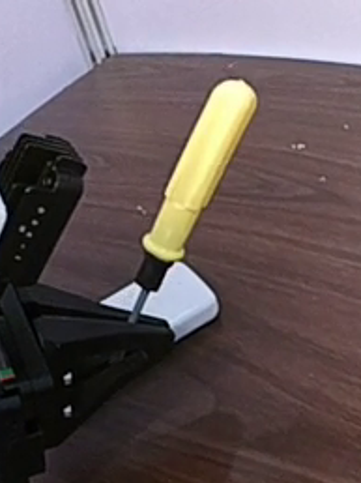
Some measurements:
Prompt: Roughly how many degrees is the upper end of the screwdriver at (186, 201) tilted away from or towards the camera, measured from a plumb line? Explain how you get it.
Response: Ends: upper (244, 81); lower (131, 322)
Axis, lower to upper (right, down, forward): [0.38, -0.83, -0.41]
Up: [-0.25, -0.77, -0.59]
Result: 6 deg away from the camera.

